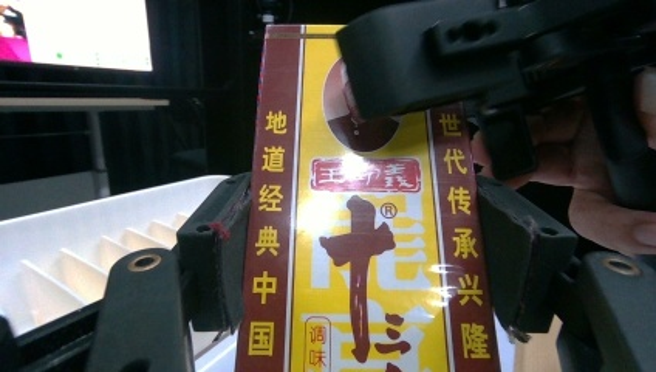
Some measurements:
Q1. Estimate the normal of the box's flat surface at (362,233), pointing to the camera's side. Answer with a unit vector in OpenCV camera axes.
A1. x=-0.01, y=-0.31, z=-0.95

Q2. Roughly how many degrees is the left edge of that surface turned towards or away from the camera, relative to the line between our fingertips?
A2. away by 1°

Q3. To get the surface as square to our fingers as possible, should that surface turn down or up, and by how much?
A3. turn it down by 36°

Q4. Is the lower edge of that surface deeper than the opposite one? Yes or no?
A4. no

